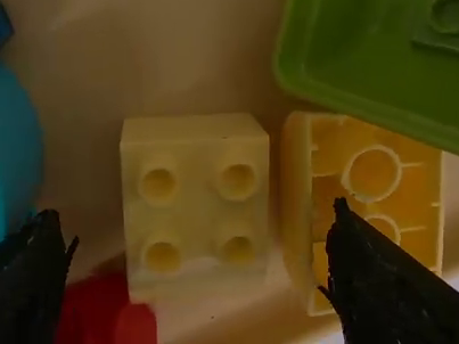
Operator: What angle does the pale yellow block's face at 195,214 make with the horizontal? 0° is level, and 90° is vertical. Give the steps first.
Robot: Normal (right, down, forward): x=0.17, y=0.34, z=-0.93
Up: x=0.17, y=0.38, z=-0.91
Result: 3 deg
